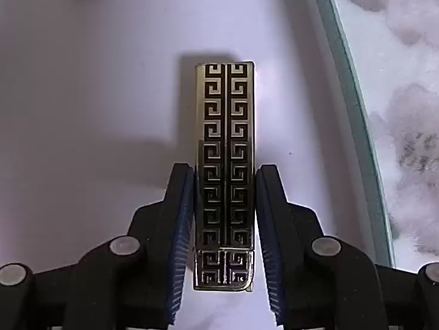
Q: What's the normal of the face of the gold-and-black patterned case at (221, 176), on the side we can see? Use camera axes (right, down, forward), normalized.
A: [-0.01, -0.01, -1.00]
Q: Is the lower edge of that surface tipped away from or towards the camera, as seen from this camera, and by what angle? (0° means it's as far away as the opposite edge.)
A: 1 deg away from the camera
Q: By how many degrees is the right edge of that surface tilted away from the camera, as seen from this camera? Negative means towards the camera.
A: 0
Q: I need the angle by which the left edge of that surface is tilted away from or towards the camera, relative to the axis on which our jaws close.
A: 1 deg away from the camera
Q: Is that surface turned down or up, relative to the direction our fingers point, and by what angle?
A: 29 deg up
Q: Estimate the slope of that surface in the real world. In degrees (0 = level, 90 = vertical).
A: 4 deg
